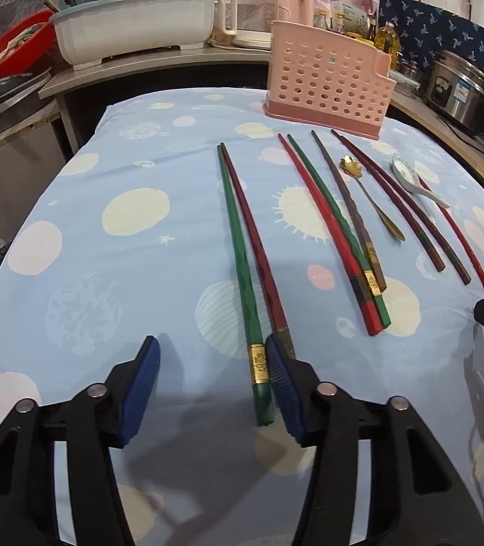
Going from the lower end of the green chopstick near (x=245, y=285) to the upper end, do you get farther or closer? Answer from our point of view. Farther.
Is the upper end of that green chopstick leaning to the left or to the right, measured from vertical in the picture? To the left.
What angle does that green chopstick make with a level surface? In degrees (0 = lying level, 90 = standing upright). 0°.
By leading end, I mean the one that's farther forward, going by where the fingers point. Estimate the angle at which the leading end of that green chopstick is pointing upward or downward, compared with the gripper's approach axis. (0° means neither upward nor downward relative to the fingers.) Upward by 39°.
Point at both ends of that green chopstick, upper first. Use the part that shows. (x=219, y=145) and (x=265, y=425)
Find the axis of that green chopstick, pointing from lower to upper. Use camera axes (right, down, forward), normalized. (-0.14, -0.81, 0.56)
